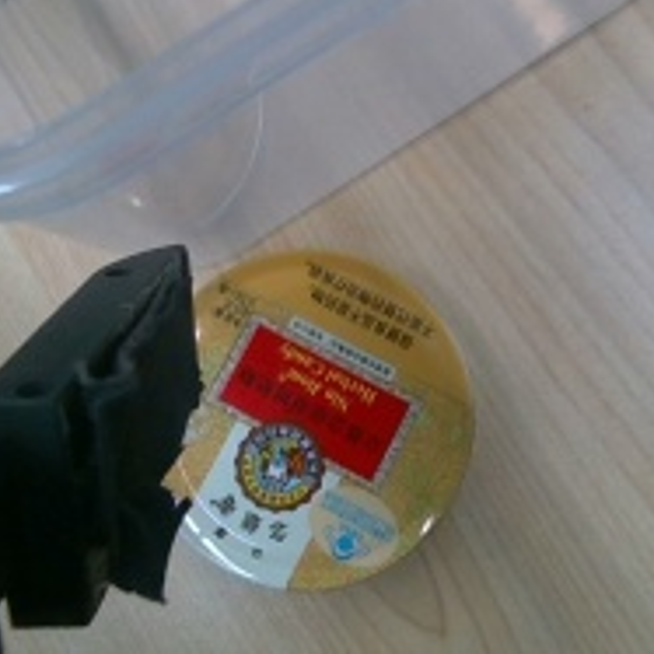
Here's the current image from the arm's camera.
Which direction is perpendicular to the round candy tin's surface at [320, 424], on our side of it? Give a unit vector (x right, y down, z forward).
x=-0.10, y=-0.07, z=-0.99
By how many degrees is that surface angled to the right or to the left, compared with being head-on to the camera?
6° left.
